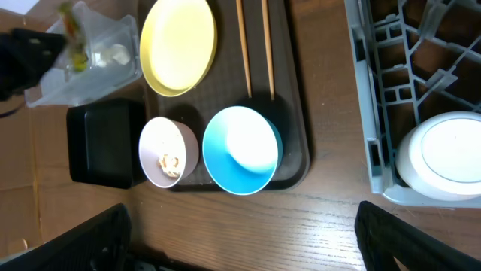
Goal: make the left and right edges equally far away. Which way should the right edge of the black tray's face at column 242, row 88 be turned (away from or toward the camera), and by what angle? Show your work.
Normal (right, down, forward): [-0.54, 0.05, -0.84]
Result: turn it away from the camera by 32 degrees
